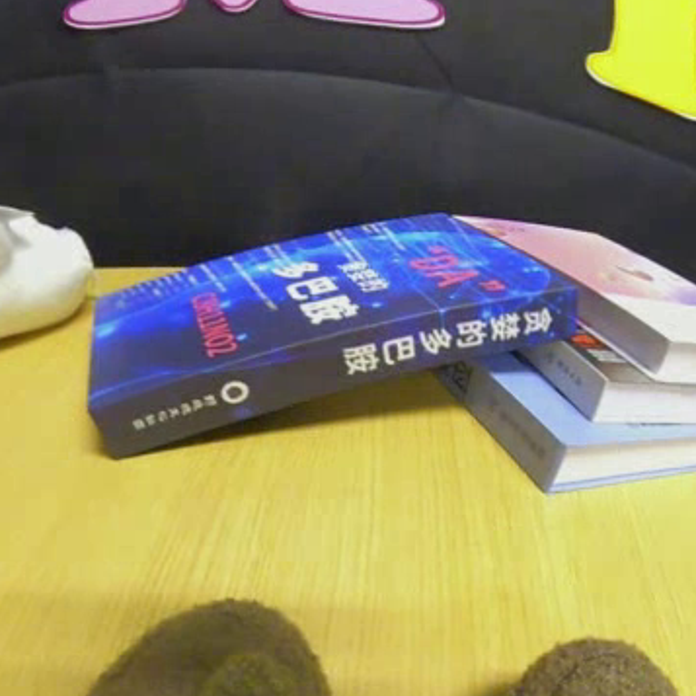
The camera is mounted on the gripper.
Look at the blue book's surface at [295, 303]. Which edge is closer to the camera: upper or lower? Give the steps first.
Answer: Normal (right, down, forward): x=-0.15, y=-0.84, z=-0.52
Result: the lower edge
